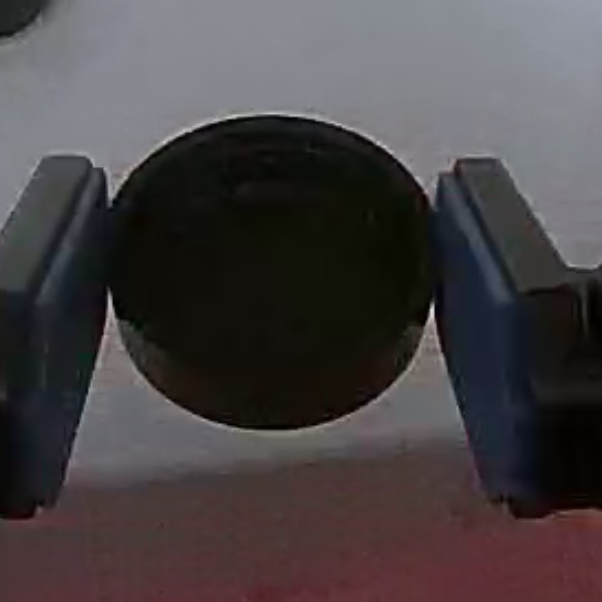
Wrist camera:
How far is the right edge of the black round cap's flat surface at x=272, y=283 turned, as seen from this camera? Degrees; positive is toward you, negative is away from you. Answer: 1
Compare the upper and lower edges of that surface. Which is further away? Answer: Lower.
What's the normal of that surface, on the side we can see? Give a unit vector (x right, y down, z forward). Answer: [0.00, 0.20, -0.98]
